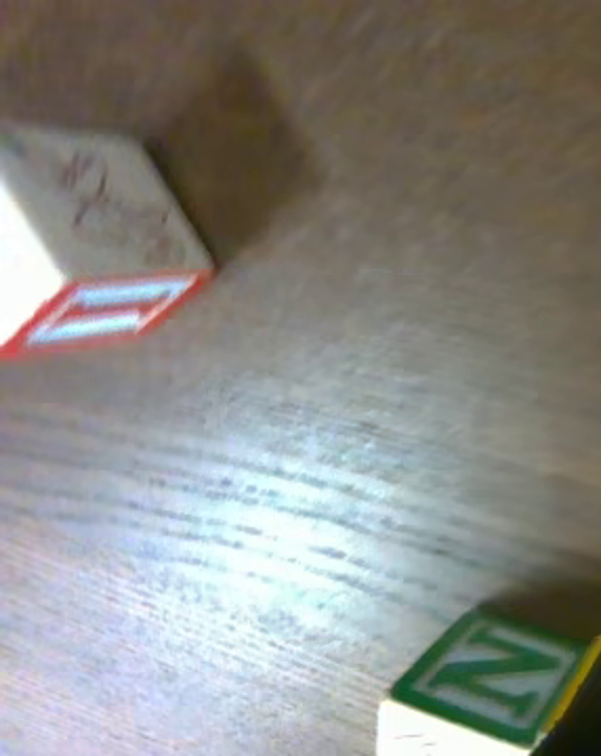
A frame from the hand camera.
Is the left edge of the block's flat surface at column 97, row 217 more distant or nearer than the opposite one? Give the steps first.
Normal (right, down, forward): x=0.57, y=-0.44, z=-0.69
Result: Nearer

